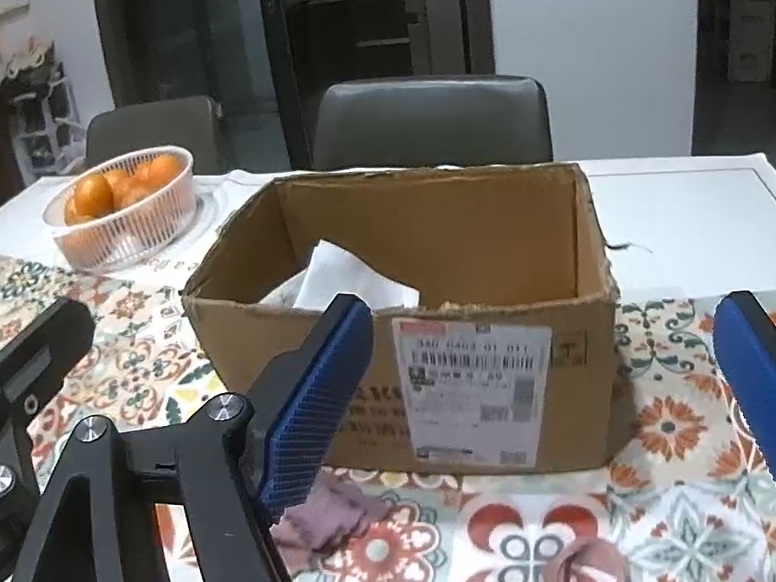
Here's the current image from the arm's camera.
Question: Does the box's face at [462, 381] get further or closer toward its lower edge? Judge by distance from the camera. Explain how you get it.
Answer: Normal (right, down, forward): x=-0.21, y=0.64, z=-0.74
Result: further

